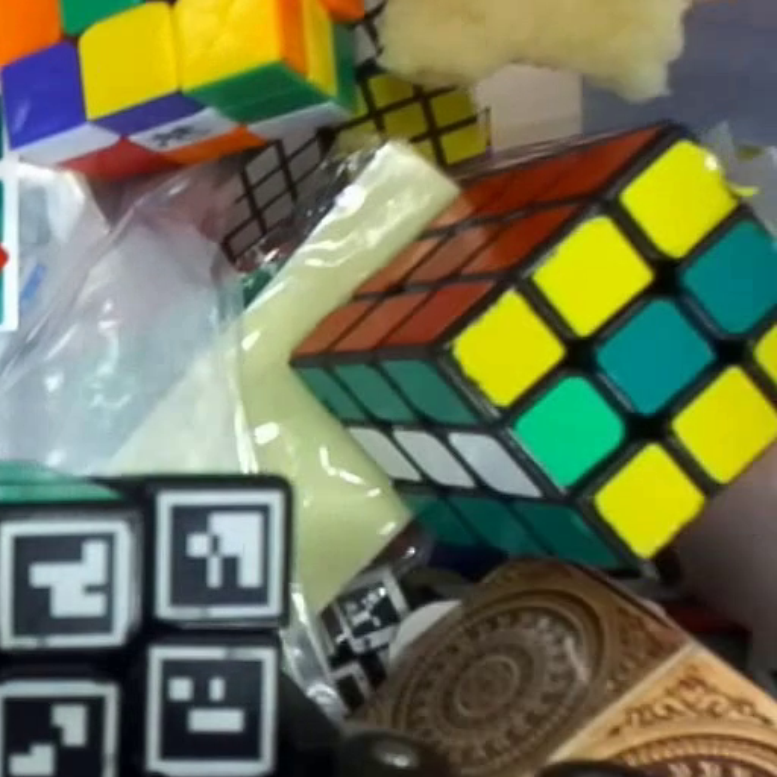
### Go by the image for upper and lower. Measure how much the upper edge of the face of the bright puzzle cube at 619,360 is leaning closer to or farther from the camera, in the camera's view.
1° farther from the camera

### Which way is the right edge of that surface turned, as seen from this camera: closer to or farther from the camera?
farther from the camera

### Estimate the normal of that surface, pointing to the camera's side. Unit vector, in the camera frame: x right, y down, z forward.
x=0.47, y=0.00, z=-0.88

